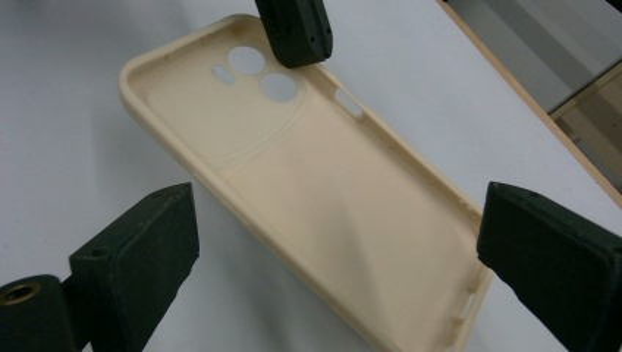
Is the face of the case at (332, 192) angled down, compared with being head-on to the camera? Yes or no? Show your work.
Normal (right, down, forward): x=0.31, y=-0.41, z=-0.86
Result: No
